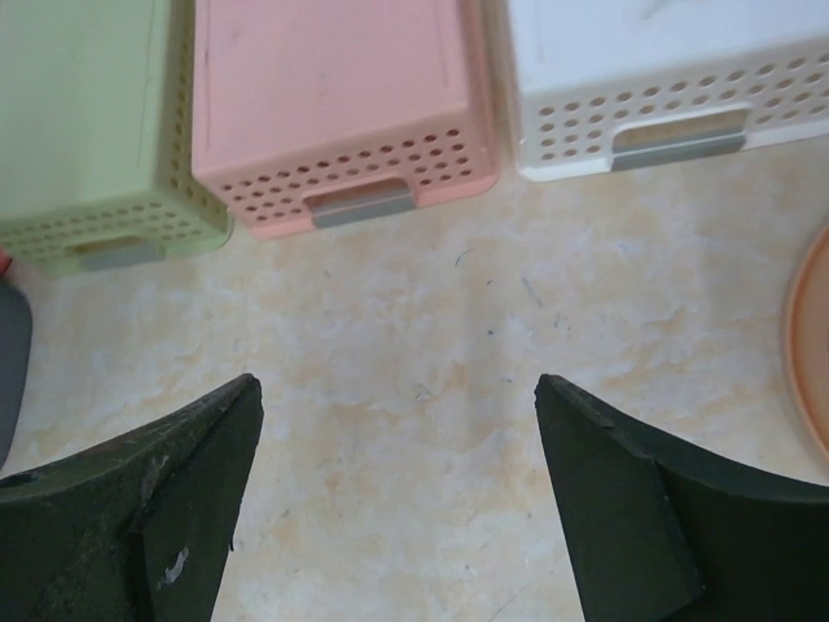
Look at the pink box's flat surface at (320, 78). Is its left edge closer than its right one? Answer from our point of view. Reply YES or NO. NO
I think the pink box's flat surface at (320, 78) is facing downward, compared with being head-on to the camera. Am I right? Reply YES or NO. NO
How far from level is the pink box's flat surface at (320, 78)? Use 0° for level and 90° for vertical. 1°.
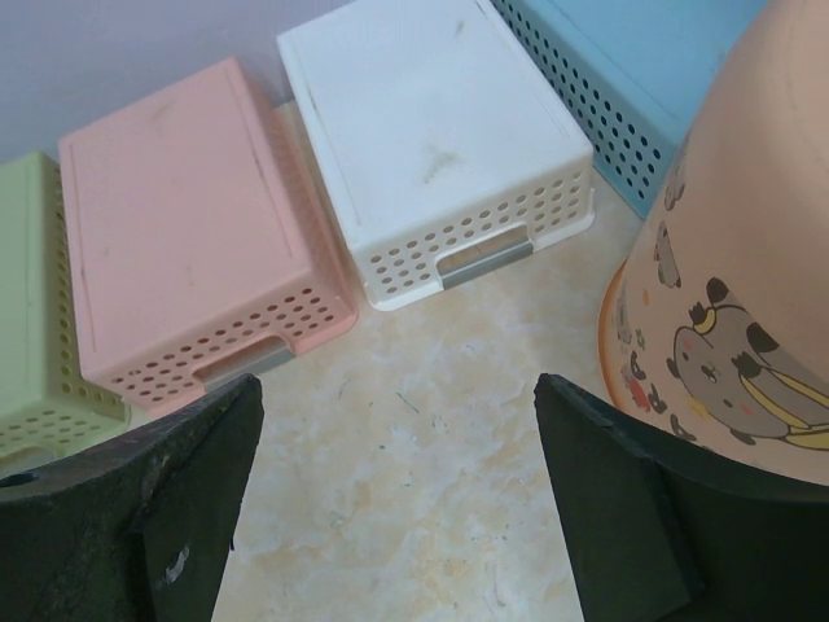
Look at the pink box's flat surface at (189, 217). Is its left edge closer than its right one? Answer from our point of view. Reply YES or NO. NO
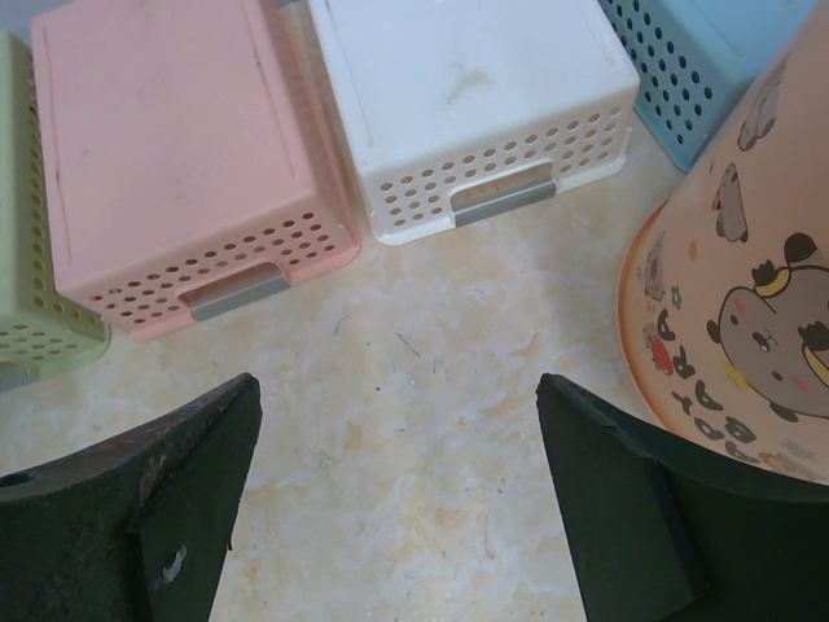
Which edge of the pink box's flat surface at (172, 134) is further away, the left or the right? Left.
